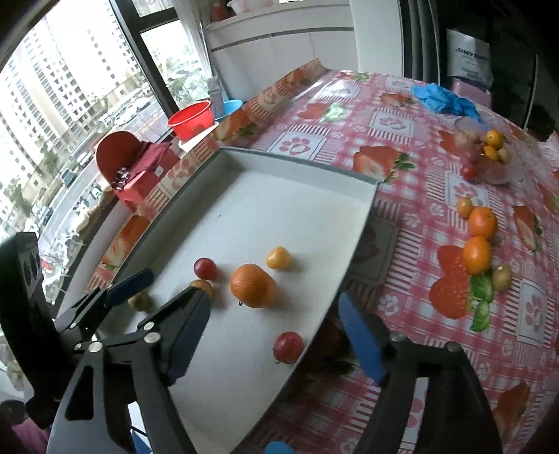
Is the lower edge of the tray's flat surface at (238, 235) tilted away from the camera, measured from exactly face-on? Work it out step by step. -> Normal (right, down, forward): [-0.20, -0.56, -0.81]
Result: no
